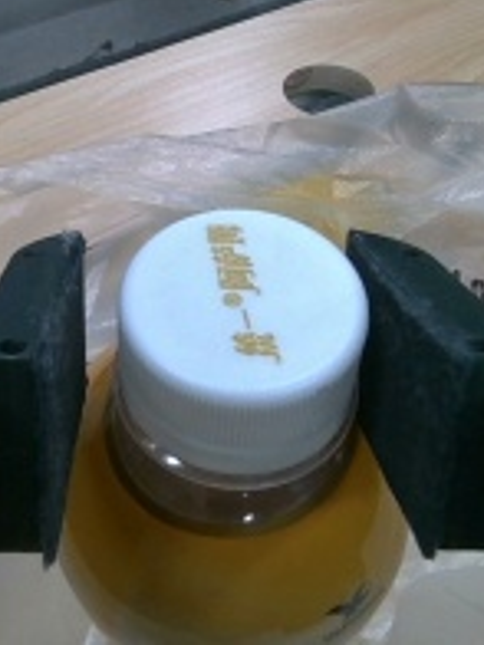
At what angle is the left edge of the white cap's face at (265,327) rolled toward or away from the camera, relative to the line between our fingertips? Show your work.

Normal (right, down, forward): (0.15, -0.64, -0.75)
Line between the fingertips: (0.99, -0.01, 0.14)
Result: 3° toward the camera

